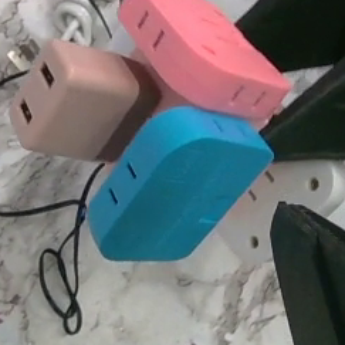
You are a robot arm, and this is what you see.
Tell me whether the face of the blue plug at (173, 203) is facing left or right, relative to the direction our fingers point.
right
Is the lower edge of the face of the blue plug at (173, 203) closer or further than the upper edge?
further
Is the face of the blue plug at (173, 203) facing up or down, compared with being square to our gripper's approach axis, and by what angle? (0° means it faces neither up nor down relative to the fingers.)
up by 5°
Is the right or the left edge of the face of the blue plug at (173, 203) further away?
the right edge
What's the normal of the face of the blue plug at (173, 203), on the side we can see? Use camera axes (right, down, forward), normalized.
x=0.44, y=0.68, z=-0.59
